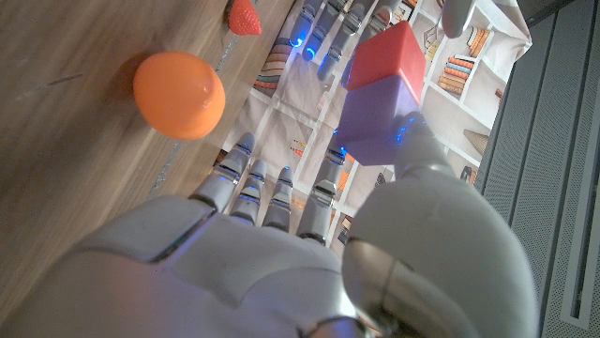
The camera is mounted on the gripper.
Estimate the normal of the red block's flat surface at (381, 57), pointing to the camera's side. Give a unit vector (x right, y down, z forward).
[-0.65, -0.42, -0.63]

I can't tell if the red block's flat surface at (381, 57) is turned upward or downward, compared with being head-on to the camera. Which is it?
Up.

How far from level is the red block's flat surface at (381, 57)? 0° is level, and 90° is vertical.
32 degrees.

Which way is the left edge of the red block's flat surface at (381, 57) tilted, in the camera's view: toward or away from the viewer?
Away.

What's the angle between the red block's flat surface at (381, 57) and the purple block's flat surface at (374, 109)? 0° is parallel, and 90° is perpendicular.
1 degree.

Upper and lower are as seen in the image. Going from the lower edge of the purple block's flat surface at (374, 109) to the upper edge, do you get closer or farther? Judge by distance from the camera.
Farther.

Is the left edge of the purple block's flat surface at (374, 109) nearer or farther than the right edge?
Farther.

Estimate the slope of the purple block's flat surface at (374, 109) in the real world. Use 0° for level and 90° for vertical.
32 degrees.

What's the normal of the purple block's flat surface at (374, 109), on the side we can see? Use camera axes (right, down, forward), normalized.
[-0.66, -0.40, -0.63]

